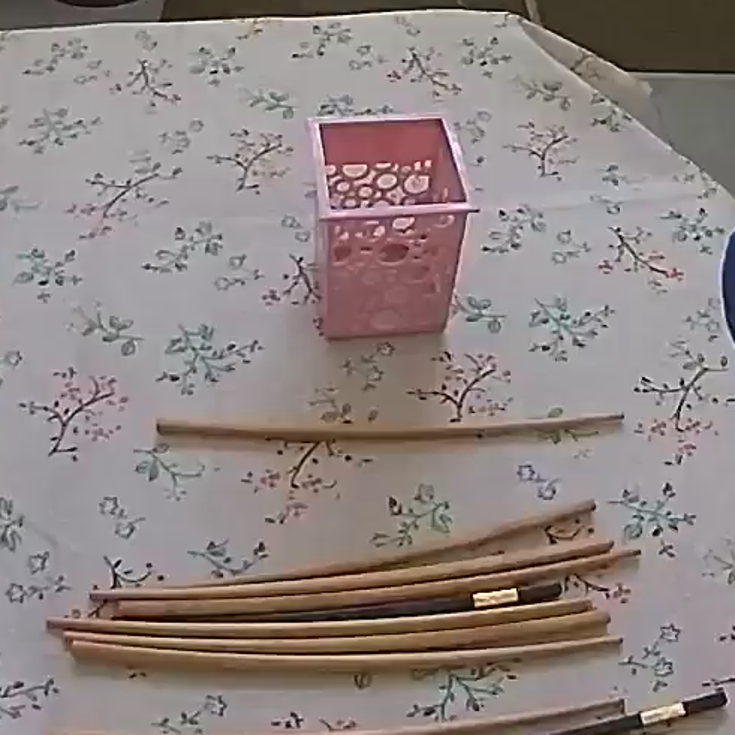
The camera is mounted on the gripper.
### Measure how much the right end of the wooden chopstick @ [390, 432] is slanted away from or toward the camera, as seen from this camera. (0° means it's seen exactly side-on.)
away from the camera by 6°

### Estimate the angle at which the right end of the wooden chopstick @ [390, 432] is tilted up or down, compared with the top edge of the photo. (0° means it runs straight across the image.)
up by 1°

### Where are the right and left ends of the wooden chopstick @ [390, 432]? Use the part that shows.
[623, 419] and [156, 425]

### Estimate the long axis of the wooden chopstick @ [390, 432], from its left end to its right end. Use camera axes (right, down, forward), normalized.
(1.00, 0.00, 0.07)

